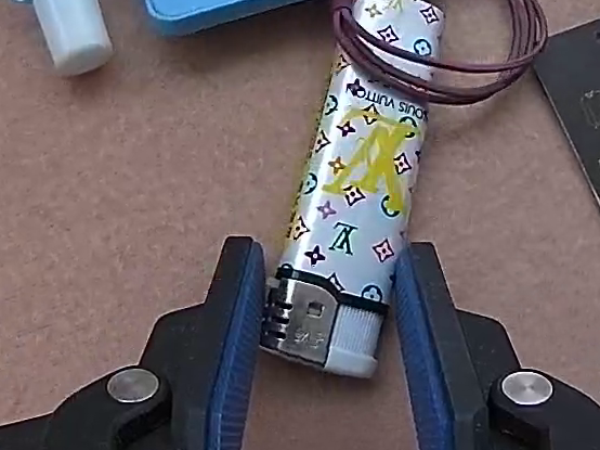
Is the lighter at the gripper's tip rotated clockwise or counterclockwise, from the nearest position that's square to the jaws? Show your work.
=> Ends: upper x=379, y=63; lower x=311, y=371
Axis, lower to upper (right, down, forward): [0.23, -0.95, 0.21]
Fingers: [0.03, -0.46, 0.89]
Result: CW
